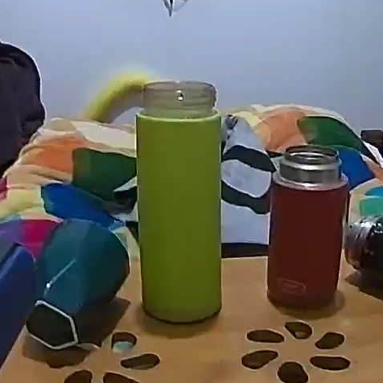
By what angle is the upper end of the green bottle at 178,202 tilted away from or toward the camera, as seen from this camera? toward the camera by 21°
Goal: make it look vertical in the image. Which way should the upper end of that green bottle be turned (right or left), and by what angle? turn it right by 1°
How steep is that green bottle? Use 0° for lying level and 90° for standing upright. 88°
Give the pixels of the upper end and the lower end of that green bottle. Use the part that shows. 176,81 and 182,322
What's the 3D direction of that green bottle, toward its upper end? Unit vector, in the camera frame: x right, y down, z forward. x=-0.01, y=-0.95, z=-0.32
